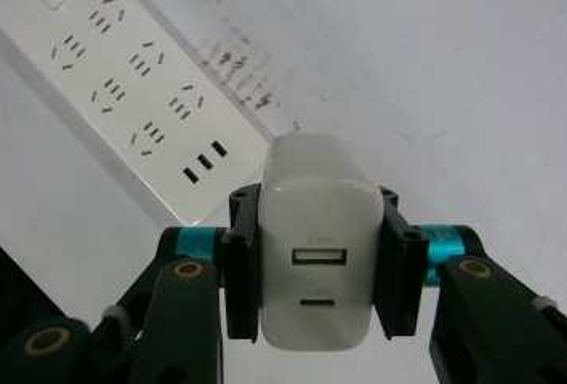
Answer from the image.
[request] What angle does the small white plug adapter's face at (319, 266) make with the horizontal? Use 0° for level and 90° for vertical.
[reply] 15 degrees
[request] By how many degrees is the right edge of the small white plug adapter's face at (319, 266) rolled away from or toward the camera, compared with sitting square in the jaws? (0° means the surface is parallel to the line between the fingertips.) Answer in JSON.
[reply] {"direction": "none", "degrees": 0}
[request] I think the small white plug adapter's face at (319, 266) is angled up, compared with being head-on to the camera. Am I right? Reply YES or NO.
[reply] NO
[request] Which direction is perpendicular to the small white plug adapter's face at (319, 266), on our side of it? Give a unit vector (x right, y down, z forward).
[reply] (0.04, 0.30, -0.95)
